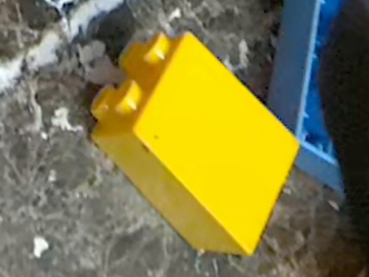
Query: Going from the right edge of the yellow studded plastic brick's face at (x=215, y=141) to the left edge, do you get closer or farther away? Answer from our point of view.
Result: closer
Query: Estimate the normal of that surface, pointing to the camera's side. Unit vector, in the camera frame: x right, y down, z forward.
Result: x=0.44, y=-0.09, z=-0.89
